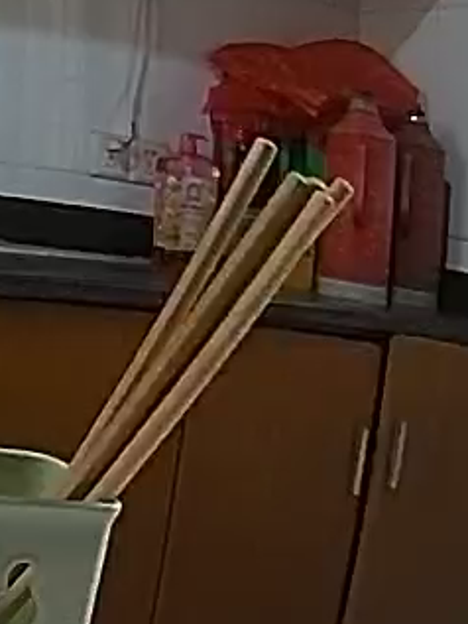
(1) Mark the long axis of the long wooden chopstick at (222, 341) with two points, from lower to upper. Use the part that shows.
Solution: (98, 503) and (338, 175)
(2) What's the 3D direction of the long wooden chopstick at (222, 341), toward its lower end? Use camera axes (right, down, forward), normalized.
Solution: [-0.61, 0.78, 0.12]
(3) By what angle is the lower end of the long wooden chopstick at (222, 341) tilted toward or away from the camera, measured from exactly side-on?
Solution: Away by 8 deg.
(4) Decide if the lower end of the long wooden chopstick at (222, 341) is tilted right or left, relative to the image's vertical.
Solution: Left.
